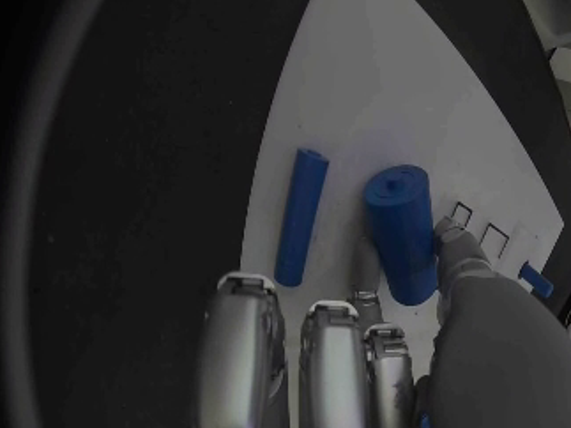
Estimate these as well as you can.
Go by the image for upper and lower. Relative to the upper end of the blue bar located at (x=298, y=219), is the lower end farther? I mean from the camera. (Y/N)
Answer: Y
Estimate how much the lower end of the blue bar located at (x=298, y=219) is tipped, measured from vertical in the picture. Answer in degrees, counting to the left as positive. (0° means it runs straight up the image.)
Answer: 12
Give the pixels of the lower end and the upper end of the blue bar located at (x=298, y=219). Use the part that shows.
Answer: (x=286, y=286) and (x=314, y=152)
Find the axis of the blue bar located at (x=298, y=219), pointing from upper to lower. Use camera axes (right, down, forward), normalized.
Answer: (-0.22, 0.93, 0.29)
